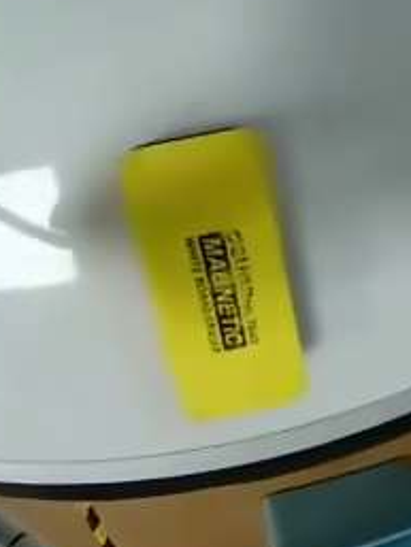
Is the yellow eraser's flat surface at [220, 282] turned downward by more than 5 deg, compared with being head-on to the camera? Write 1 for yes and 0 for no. 1
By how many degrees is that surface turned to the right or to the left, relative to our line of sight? 6 deg right
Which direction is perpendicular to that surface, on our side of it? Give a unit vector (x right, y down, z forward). (0.06, 0.31, -0.95)
